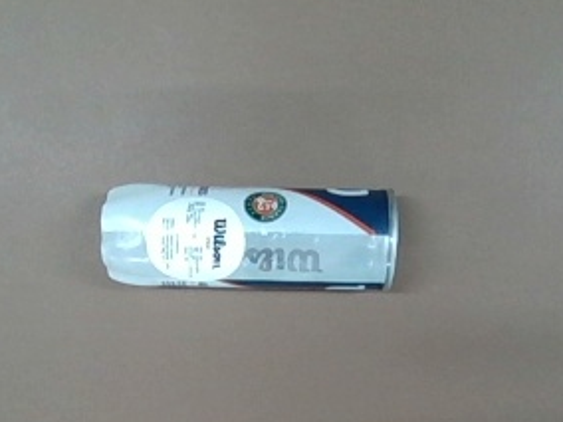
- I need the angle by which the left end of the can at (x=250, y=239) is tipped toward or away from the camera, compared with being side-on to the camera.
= 0°
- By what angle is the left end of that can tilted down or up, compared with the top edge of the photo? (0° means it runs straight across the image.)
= 1° up
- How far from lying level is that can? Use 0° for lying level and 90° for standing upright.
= 2°
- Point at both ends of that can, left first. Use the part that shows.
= (x=101, y=237) and (x=397, y=242)
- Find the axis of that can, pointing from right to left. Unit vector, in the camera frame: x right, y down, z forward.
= x=-1.00, y=-0.02, z=-0.04
